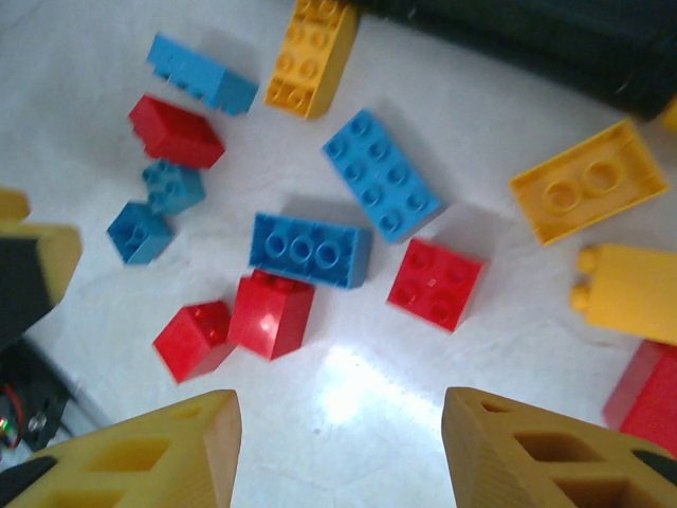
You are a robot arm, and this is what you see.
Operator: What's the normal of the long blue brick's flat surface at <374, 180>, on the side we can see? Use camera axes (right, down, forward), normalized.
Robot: (-0.42, 0.01, -0.91)
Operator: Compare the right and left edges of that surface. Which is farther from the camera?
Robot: left
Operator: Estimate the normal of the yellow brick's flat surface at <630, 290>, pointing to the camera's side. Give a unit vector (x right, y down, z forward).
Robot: (-0.43, 0.00, -0.90)
